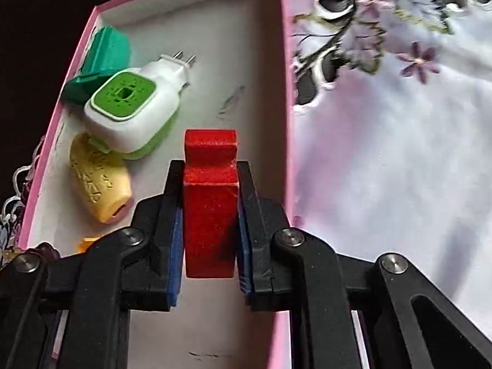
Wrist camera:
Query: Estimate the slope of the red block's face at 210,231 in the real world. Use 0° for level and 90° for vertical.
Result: 47°
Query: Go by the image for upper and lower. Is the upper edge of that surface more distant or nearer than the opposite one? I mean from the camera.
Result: nearer
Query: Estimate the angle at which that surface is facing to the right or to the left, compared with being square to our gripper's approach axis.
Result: 0°
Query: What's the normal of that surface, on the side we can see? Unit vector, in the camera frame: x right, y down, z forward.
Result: [0.11, 0.42, -0.90]
